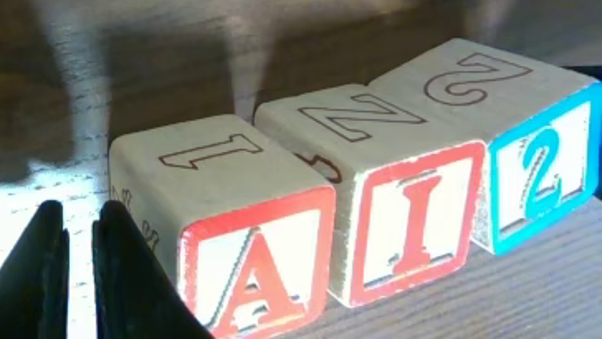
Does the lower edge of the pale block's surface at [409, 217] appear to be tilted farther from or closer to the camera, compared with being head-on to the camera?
Farther.
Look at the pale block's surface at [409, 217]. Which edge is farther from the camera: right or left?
The right edge.
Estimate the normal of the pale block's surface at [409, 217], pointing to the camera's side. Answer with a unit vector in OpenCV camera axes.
(0.60, 0.44, -0.67)
